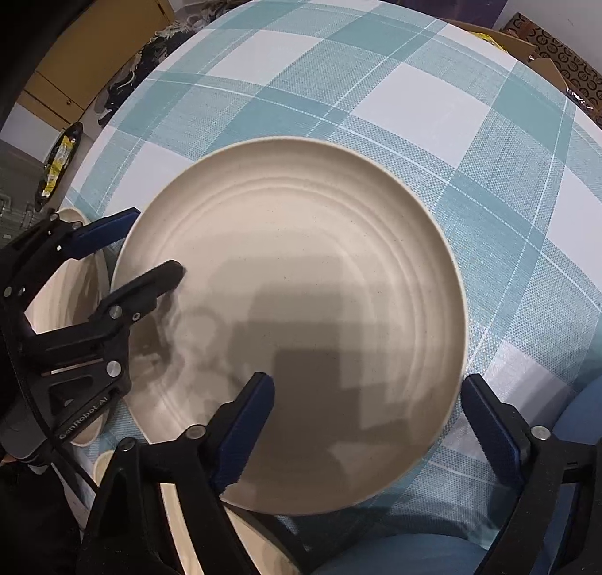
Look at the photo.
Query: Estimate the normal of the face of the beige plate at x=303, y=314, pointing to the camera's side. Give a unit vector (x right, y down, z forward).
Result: (-0.18, -0.09, -0.98)
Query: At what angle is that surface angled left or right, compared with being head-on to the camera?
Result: Left by 10°.
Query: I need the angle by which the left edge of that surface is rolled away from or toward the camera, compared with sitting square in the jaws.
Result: Toward by 3°.
